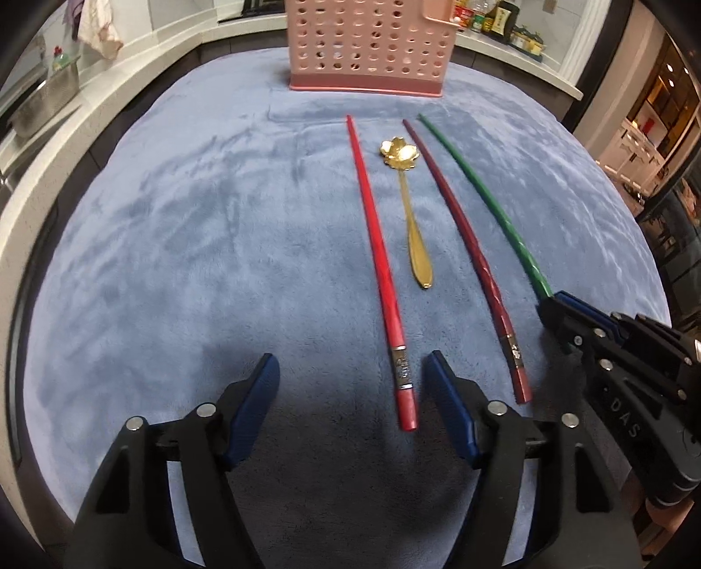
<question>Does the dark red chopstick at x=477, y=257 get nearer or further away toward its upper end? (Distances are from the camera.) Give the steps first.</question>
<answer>Ends: upper x=404, y=120; lower x=524, y=404
Axis, lower to upper (right, down, forward): [-0.18, -0.89, 0.42]
Result: further away</answer>
